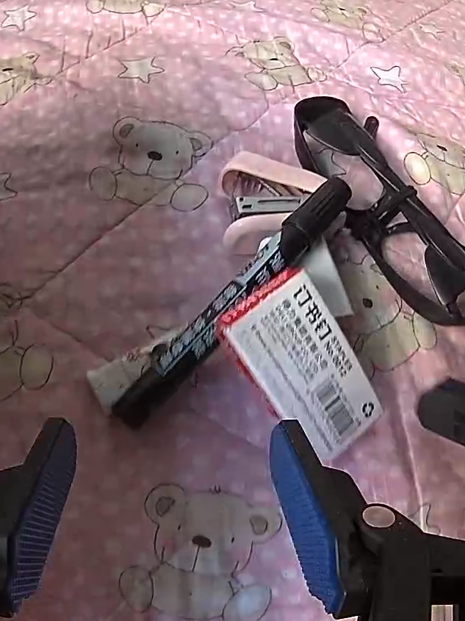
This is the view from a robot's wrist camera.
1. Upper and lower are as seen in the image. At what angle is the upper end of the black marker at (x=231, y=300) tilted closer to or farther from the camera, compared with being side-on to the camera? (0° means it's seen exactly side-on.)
17 degrees farther.
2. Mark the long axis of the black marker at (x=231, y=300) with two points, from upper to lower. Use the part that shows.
(x=343, y=181) and (x=116, y=418)
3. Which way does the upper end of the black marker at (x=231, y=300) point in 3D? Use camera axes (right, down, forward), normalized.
[0.67, -0.70, 0.24]
